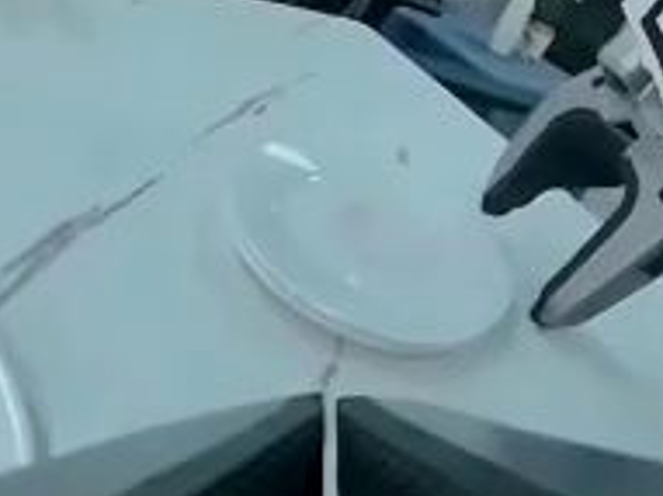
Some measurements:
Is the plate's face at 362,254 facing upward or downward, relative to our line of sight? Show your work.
Normal (right, down, forward): x=0.33, y=-0.74, z=-0.58
Result: up

